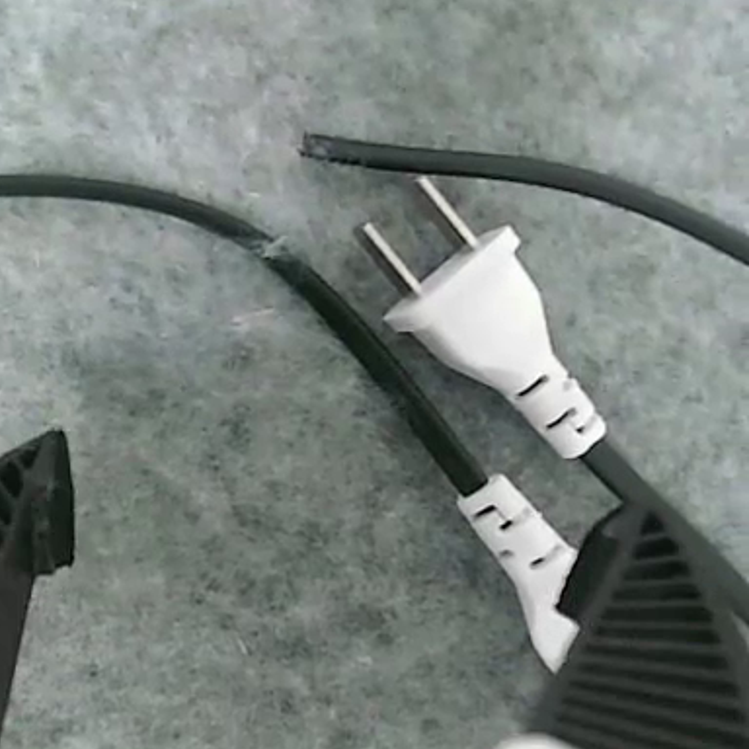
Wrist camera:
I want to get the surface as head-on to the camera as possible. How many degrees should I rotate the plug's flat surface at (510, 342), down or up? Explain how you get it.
Normal (right, down, forward): (0.46, 0.06, -0.89)
Result: turn it 1 degree up
